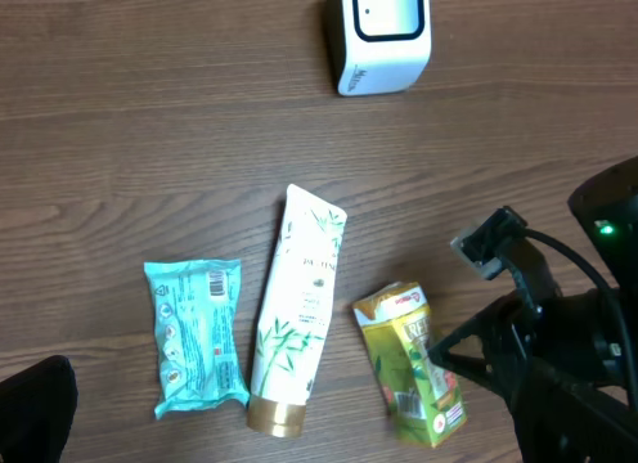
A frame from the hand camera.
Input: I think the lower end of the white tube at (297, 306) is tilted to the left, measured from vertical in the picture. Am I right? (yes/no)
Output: yes
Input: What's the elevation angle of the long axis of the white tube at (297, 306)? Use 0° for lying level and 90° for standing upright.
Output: 3°
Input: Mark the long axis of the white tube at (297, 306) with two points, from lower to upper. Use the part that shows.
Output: (273, 434) and (319, 189)
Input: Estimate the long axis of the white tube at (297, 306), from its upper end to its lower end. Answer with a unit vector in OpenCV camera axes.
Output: [-0.17, 0.94, -0.29]
